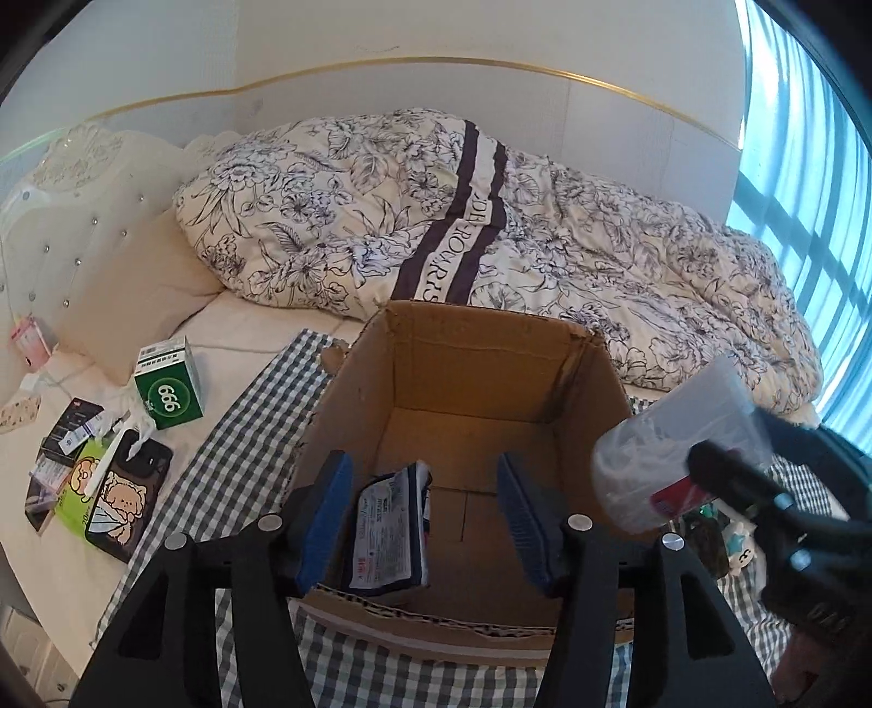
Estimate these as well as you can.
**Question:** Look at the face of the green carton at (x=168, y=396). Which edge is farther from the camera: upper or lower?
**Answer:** The lower edge.

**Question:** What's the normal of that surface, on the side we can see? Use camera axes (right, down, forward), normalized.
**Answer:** (0.59, 0.45, -0.67)

